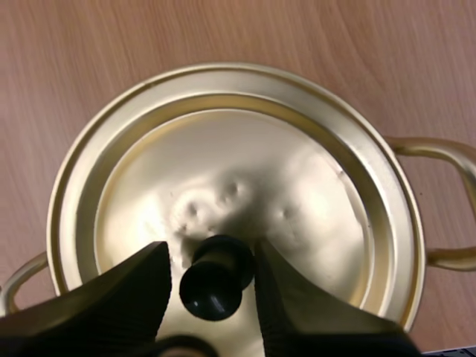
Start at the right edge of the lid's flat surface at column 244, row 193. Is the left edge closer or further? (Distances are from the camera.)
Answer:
further
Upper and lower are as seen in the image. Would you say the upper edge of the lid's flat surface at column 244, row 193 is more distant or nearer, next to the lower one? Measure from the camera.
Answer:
nearer
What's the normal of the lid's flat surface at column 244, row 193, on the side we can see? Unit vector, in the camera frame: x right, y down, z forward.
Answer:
x=-0.17, y=0.14, z=-0.98
